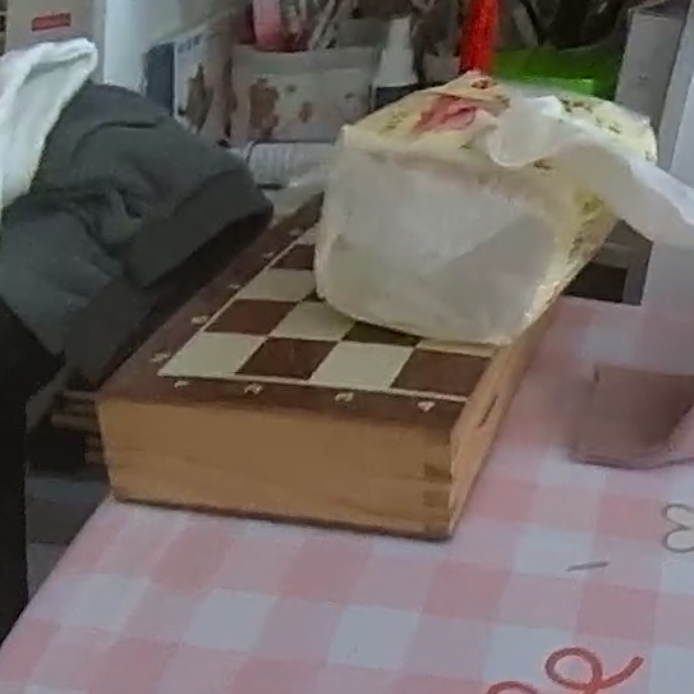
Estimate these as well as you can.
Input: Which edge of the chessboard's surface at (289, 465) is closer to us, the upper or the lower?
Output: The upper edge
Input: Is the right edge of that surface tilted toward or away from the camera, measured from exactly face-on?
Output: Toward the camera
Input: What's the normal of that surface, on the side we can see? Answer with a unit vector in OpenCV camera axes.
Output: x=-0.37, y=0.35, z=-0.86
